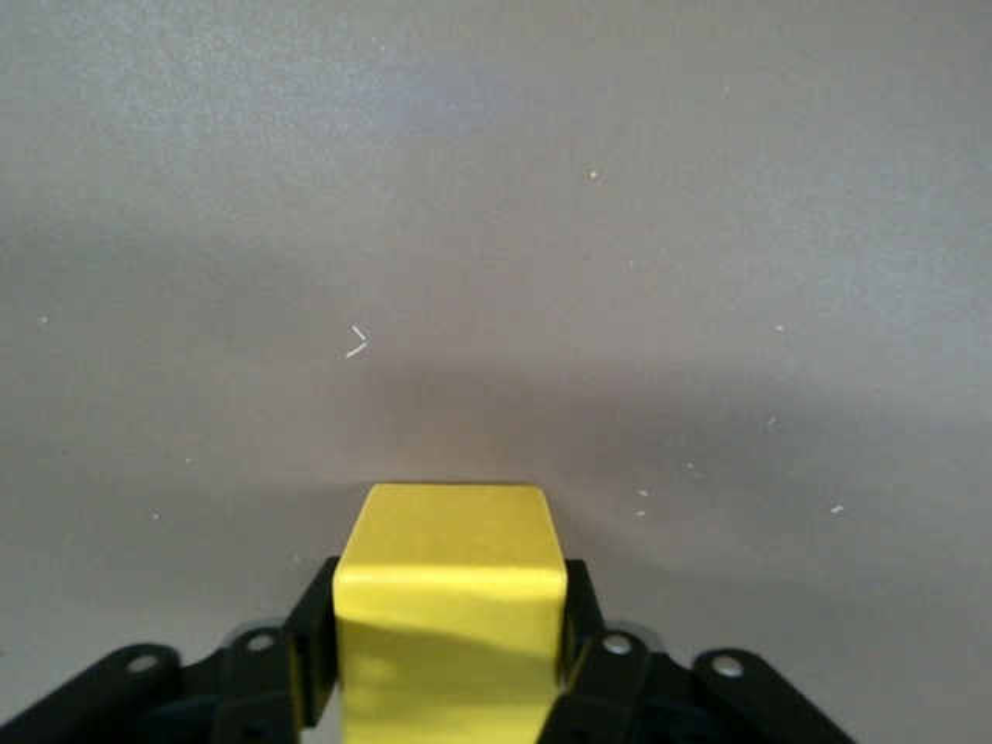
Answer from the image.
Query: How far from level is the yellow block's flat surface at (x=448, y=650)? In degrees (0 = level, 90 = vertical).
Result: 2 degrees
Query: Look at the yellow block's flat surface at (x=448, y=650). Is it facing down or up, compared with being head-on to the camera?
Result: down
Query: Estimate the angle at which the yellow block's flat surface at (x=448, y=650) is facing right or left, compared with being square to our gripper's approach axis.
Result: 3 degrees right
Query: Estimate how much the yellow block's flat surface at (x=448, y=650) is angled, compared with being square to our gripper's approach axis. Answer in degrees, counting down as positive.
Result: 4
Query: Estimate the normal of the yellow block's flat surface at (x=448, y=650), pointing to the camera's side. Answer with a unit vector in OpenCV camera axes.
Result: (0.05, 0.18, -0.98)
